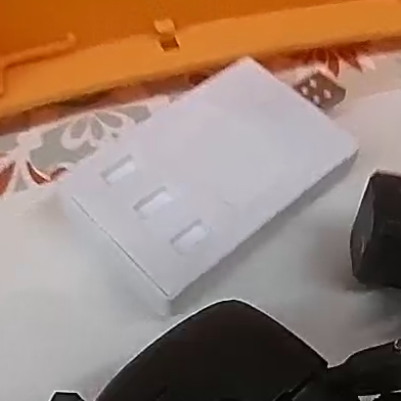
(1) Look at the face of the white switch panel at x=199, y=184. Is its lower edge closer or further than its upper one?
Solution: Closer
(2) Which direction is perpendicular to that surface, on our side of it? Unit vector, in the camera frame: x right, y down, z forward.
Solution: [0.04, -0.55, -0.83]
